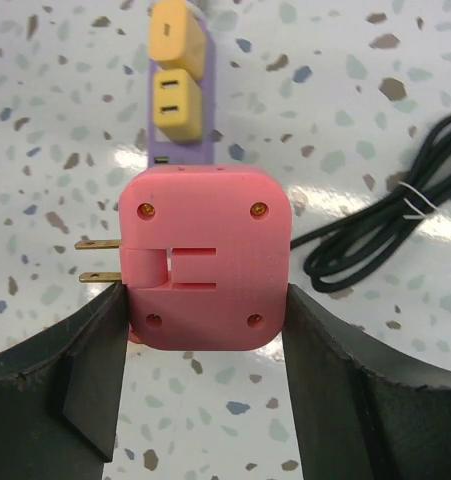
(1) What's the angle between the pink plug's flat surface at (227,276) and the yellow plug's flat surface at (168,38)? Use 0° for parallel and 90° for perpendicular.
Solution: 26°
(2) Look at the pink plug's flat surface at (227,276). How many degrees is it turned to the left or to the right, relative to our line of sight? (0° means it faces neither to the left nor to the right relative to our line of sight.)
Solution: 0°
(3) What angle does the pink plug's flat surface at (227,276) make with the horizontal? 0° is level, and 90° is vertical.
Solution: 24°
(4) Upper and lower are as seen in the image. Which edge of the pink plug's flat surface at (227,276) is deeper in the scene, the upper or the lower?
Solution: Lower
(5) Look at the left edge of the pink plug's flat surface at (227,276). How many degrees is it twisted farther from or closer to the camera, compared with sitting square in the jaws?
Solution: 2° farther
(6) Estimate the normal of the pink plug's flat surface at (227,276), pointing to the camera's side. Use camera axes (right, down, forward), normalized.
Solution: x=0.00, y=0.33, z=-0.94
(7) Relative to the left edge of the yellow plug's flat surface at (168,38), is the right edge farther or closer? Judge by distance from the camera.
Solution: Closer
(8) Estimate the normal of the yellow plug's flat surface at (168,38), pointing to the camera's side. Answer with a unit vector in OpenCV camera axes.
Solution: x=-0.27, y=-0.04, z=-0.96
